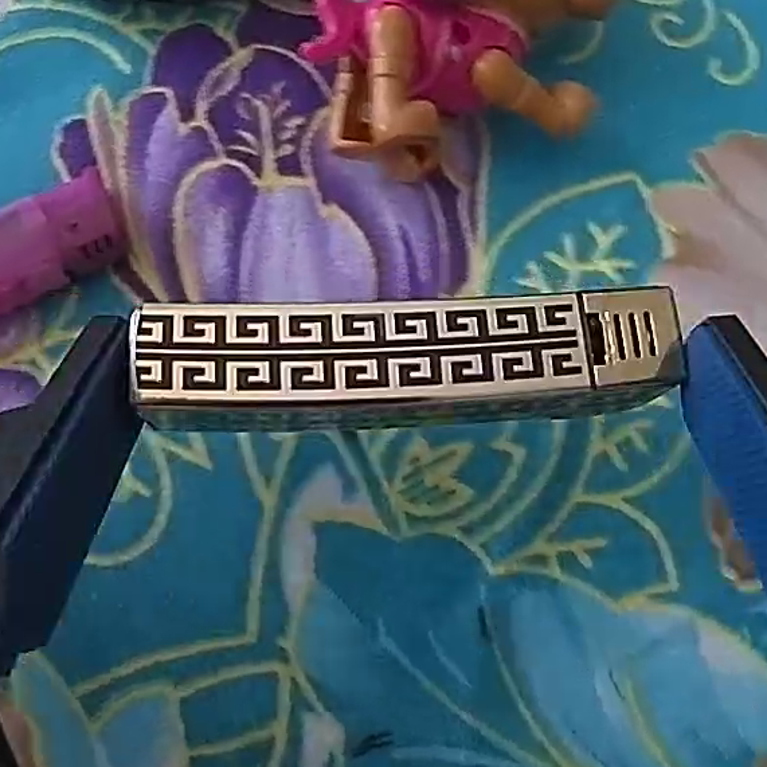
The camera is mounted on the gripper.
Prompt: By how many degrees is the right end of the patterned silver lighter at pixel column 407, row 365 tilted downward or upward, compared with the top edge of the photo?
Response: Up by 3 deg

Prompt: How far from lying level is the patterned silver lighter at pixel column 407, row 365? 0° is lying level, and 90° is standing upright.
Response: 1 deg

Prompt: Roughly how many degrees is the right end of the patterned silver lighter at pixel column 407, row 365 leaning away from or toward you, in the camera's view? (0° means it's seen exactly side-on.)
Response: Away by 7 deg

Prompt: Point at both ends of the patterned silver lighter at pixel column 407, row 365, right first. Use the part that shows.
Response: column 683, row 341 and column 130, row 369

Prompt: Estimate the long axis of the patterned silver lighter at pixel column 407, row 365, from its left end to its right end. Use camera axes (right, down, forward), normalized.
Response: x=1.00, y=-0.05, z=0.09

